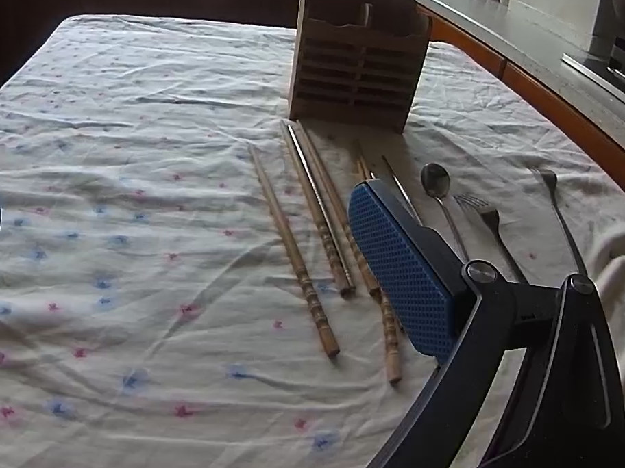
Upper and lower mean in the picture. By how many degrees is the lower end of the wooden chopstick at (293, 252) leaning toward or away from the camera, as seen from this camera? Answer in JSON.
{"direction": "toward", "degrees": 42}
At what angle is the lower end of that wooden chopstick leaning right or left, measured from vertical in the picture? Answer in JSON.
{"direction": "right", "degrees": 22}
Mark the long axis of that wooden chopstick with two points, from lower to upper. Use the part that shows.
(334, 357) and (249, 145)
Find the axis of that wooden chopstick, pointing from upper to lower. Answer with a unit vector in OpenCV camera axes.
x=0.34, y=0.70, z=-0.63
